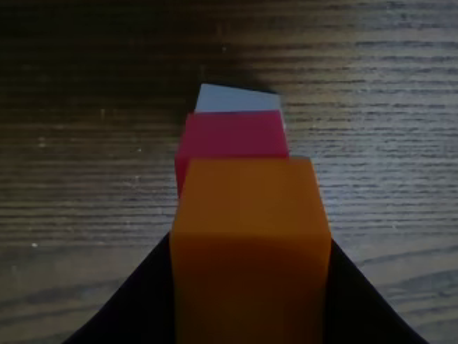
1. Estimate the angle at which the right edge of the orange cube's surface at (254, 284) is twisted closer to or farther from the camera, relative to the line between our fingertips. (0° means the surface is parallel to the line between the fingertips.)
4° farther
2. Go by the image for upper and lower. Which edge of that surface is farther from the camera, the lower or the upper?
Lower
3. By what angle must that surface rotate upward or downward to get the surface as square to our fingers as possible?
Turn it 14° down
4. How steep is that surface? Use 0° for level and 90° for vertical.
5°
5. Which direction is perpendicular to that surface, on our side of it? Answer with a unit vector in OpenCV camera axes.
x=-0.03, y=0.38, z=-0.93
